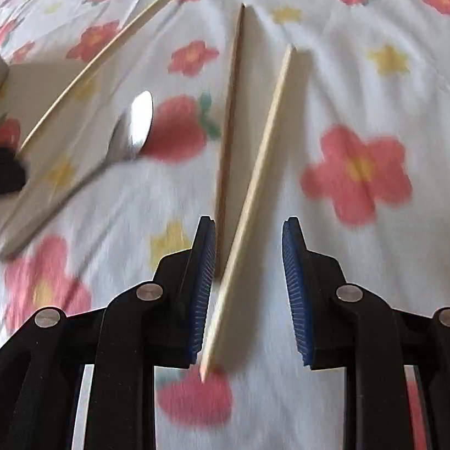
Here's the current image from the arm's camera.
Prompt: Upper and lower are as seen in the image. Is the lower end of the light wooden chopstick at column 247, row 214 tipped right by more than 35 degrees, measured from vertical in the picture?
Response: No

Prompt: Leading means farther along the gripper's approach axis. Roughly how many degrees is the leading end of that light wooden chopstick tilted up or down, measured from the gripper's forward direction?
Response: 43 degrees up

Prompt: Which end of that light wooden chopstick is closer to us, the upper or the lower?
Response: The lower end

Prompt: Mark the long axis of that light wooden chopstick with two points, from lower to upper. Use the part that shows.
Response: column 200, row 380 and column 291, row 45

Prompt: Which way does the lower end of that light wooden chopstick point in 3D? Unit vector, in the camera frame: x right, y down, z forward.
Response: (-0.27, 0.92, -0.29)

